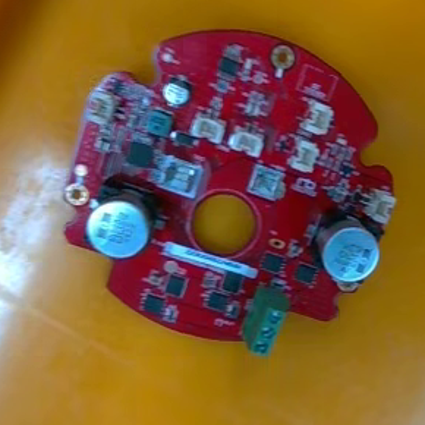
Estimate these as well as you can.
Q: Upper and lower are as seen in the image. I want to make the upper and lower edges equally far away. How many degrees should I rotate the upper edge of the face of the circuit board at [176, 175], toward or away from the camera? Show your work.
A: Normal (right, down, forward): (-0.03, 0.25, -0.97)
Result: Turn it away from the camera by 11 degrees.
